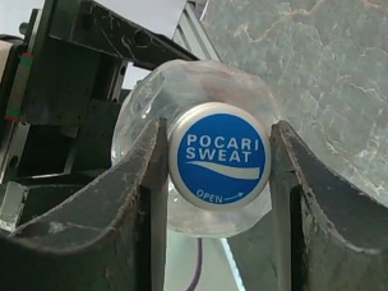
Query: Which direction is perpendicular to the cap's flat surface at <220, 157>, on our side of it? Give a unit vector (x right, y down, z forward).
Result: [0.07, 0.03, -1.00]
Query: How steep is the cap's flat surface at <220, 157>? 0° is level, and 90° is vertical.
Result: 71°
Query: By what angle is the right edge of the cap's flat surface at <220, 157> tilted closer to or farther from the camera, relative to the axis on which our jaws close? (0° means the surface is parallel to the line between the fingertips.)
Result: farther from the camera by 7°
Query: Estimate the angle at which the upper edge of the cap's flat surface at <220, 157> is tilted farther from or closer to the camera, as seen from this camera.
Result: closer to the camera by 3°
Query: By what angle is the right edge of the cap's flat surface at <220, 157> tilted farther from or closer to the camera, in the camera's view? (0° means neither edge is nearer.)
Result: farther from the camera by 7°
